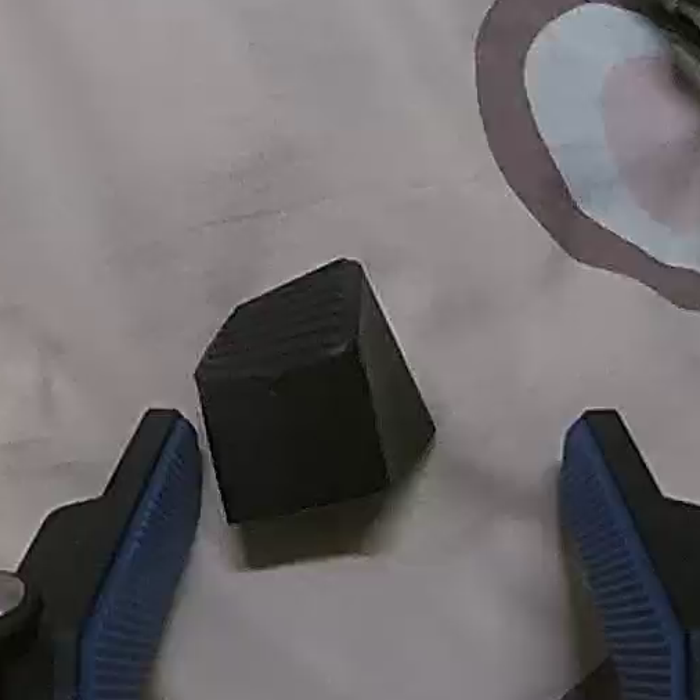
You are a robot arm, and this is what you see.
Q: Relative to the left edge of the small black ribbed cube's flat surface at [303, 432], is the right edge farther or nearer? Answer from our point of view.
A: Nearer
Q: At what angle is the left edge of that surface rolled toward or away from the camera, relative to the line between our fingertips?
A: 5° away from the camera
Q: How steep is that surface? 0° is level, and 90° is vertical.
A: 37°
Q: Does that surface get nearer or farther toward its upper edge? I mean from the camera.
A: Nearer
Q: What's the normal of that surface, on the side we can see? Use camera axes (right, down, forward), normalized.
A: (-0.10, 0.20, -0.97)
